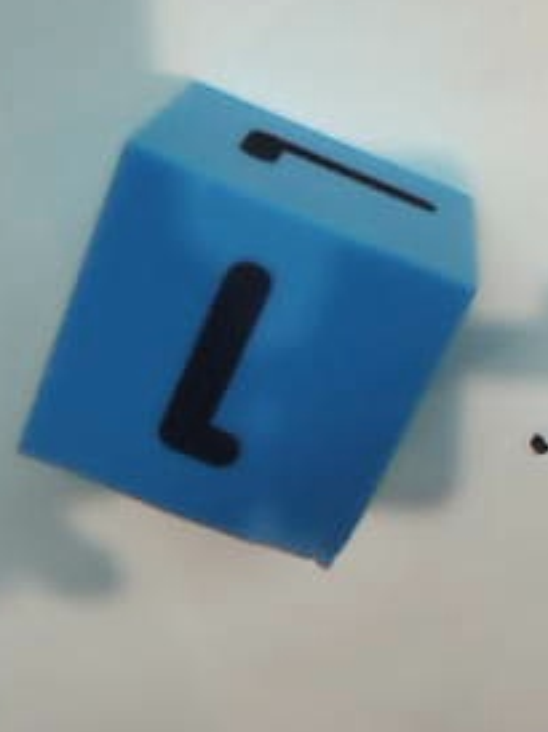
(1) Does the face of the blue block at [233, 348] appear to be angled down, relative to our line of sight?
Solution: yep
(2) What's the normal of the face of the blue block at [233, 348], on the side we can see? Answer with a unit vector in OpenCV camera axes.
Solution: (-0.07, 0.42, -0.90)
